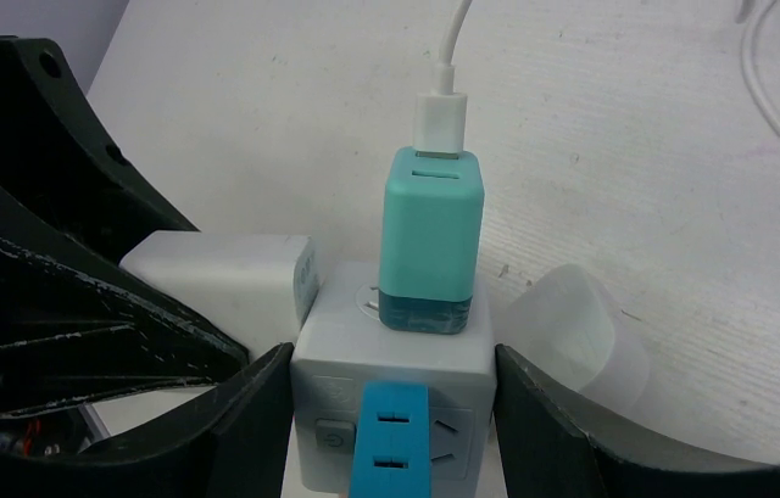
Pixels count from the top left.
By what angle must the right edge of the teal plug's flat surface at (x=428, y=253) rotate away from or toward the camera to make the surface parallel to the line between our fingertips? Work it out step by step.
Normal (right, down, forward): x=-0.10, y=0.39, z=-0.91
Line between the fingertips: x=1.00, y=0.00, z=-0.02
Result: turn it 5 deg away from the camera

